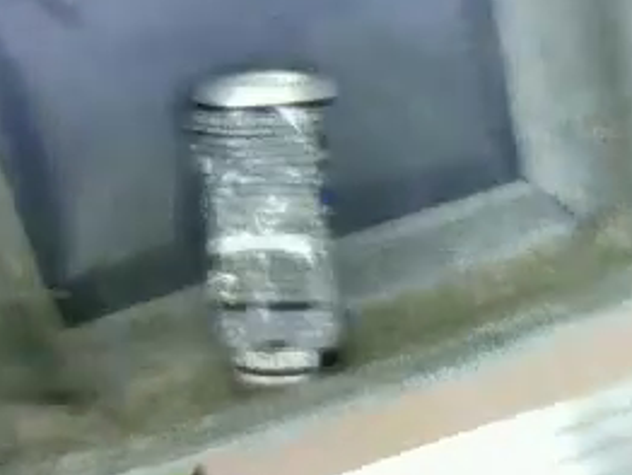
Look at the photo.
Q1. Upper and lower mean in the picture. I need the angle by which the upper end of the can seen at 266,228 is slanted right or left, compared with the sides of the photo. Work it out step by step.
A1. Ends: upper 254,71; lower 281,384
Result: 5° left

